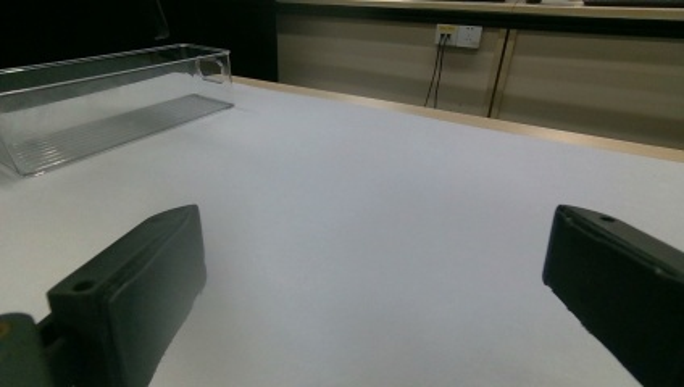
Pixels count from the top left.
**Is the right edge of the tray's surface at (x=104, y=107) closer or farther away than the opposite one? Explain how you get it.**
Normal (right, down, forward): x=0.83, y=0.33, z=-0.45
Result: Farther away.

